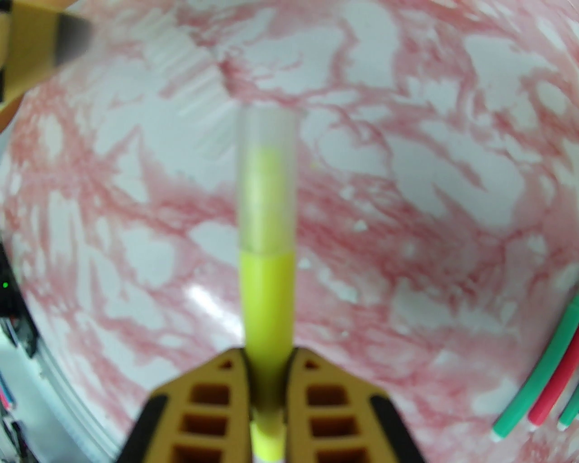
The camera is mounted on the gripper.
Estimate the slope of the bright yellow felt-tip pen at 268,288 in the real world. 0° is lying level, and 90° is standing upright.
13 degrees

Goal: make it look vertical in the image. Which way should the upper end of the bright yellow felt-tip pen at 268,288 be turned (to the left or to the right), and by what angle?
0 degrees

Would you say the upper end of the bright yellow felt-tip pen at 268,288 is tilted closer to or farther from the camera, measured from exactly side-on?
Closer to the camera

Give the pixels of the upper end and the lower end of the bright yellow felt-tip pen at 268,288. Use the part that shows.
269,106 and 267,461

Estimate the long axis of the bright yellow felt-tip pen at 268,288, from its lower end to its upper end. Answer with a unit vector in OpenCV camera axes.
(0.02, -0.98, -0.21)

